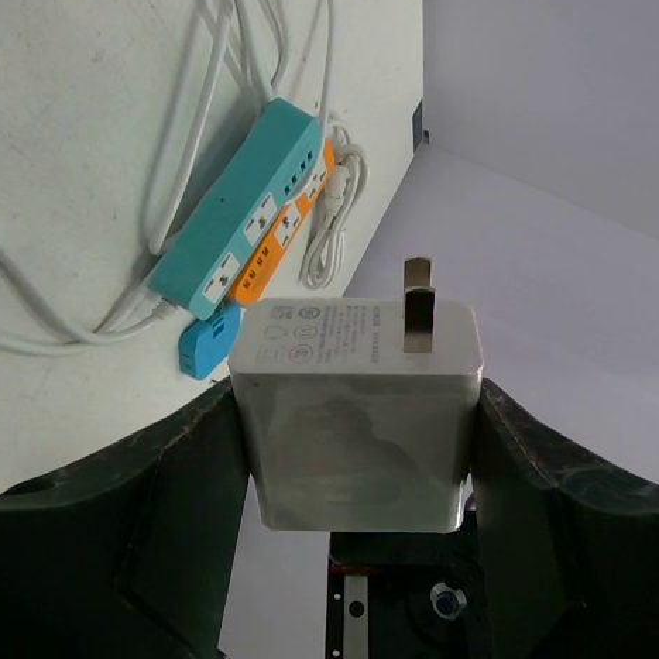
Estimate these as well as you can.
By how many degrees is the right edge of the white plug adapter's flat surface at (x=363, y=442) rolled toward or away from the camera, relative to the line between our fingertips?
Toward by 1°.
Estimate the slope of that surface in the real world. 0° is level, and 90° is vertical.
69°.
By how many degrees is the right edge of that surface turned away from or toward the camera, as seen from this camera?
Toward by 4°.
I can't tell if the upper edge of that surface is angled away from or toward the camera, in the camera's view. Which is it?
Toward.
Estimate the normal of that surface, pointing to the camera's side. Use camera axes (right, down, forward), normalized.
[-0.10, 0.59, -0.80]
